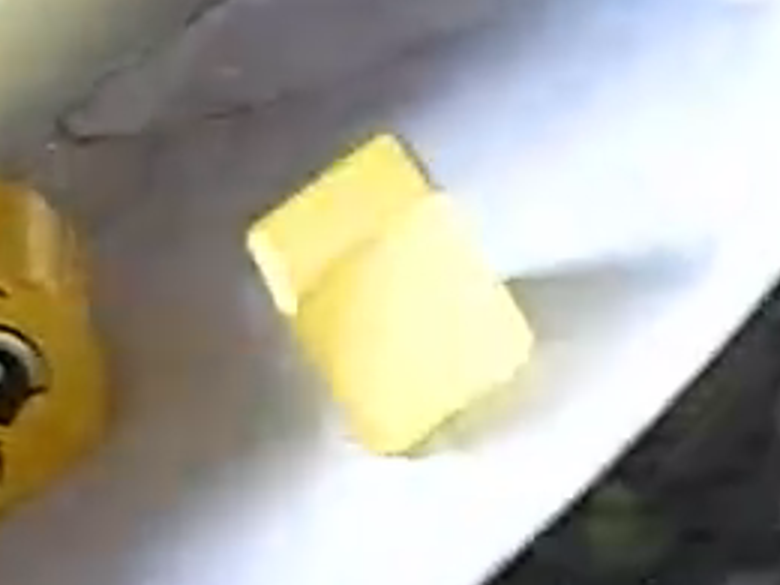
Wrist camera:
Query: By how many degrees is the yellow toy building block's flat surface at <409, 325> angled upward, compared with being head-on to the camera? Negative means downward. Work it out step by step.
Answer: Normal (right, down, forward): (0.21, 0.39, -0.90)
Result: -24
